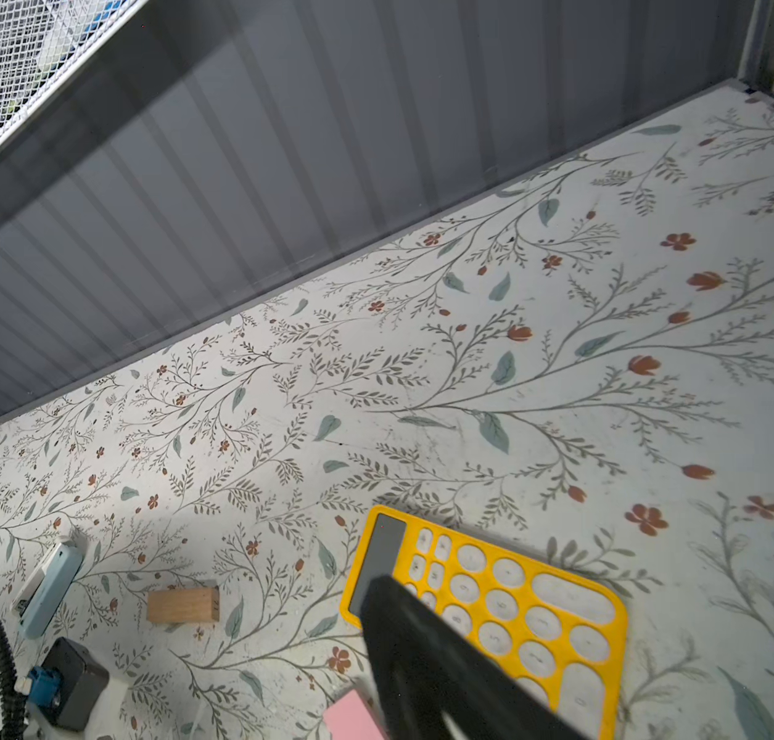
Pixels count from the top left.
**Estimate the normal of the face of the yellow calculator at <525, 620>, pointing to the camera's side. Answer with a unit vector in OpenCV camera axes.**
(-0.18, -0.54, -0.82)

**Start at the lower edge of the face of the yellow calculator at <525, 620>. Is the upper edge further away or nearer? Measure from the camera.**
Further away

